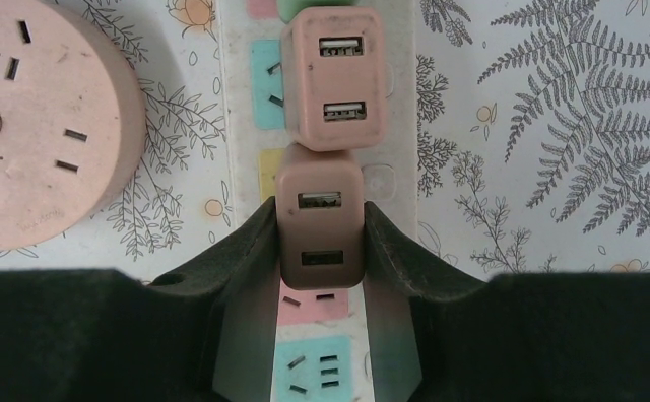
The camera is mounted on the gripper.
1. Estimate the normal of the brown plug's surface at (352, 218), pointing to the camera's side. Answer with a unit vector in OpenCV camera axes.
x=-0.01, y=0.27, z=-0.96
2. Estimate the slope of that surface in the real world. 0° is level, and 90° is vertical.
7 deg
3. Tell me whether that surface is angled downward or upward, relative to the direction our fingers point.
up
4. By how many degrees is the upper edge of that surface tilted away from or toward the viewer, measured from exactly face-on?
toward by 18 deg
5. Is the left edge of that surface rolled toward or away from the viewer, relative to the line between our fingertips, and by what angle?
0 deg
